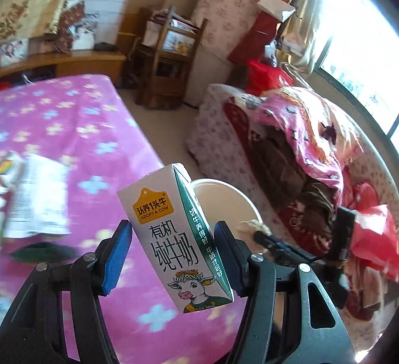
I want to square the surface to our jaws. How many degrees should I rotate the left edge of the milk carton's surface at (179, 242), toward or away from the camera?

turn it toward the camera by 11°

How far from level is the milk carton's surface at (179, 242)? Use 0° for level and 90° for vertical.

48°

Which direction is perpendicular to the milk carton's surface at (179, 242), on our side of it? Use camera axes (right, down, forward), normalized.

[-0.02, -0.01, -1.00]

